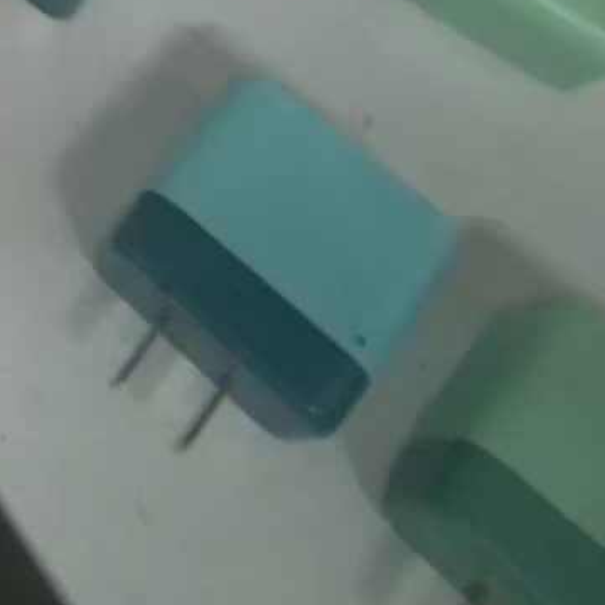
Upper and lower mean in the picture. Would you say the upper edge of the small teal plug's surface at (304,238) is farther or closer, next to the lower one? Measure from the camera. farther
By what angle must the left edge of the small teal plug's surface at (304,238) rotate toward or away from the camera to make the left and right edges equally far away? turn it 20 degrees away from the camera
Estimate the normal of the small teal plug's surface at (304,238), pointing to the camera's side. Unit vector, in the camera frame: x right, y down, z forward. [0.33, -0.17, -0.93]
